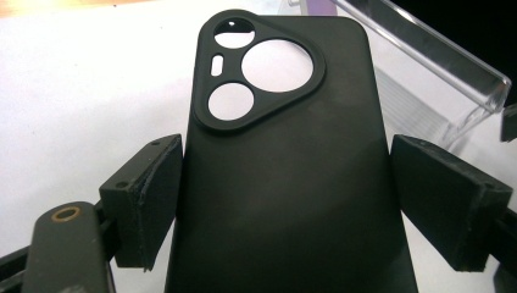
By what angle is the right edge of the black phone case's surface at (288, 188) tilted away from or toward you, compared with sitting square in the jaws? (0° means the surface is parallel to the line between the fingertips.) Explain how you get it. Normal (right, down, forward): [0.00, -0.34, -0.94]
Line between the fingertips: [1.00, 0.00, 0.00]
Result: 0 deg
